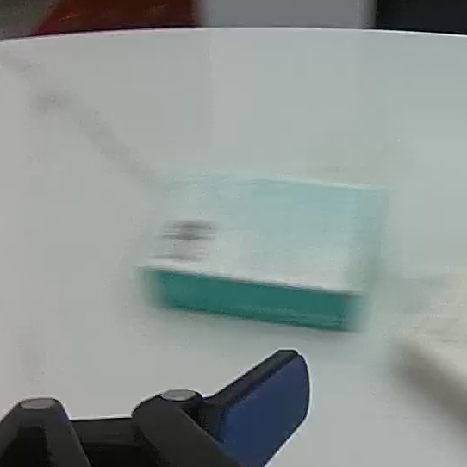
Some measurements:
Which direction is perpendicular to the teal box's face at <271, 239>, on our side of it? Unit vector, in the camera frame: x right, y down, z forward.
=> x=-0.14, y=-0.67, z=-0.73
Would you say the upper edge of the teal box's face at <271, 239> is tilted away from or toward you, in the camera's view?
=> Away
